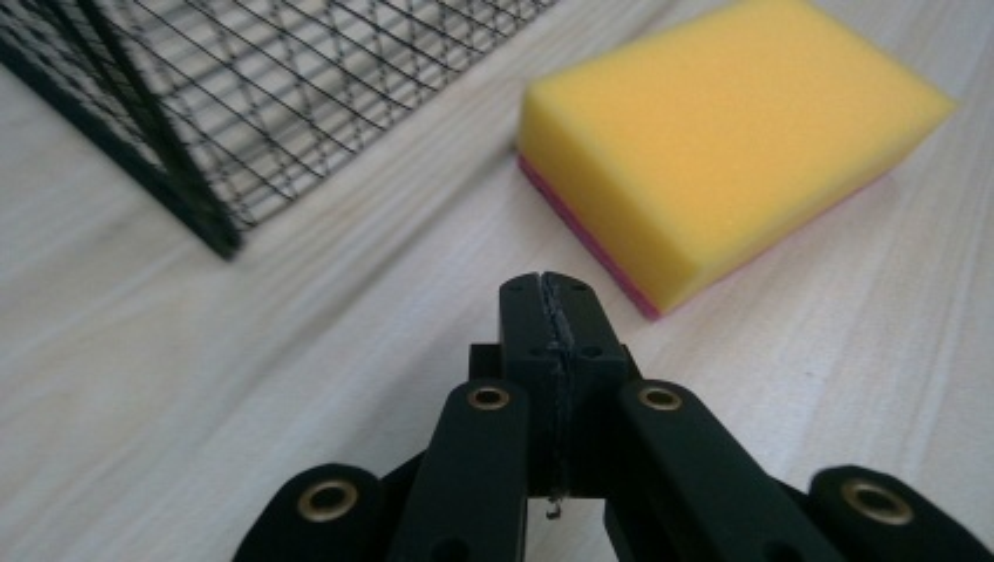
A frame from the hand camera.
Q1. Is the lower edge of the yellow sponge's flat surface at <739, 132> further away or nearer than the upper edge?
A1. nearer

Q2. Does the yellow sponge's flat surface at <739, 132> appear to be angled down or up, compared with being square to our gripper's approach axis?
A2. up

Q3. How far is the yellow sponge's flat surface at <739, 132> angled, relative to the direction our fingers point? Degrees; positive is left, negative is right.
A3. -5

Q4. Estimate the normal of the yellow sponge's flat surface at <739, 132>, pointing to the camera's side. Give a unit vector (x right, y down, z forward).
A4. (0.06, -0.47, -0.88)

